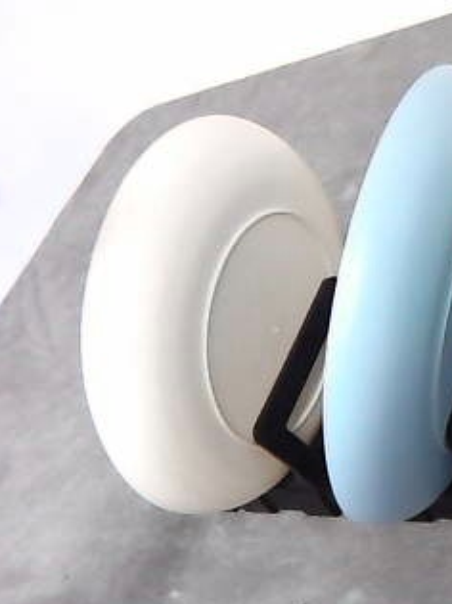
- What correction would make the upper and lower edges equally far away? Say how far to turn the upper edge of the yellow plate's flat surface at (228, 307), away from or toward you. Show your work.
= Normal (right, down, forward): (0.77, 0.03, -0.64)
Result: Turn it away from me by 3°.
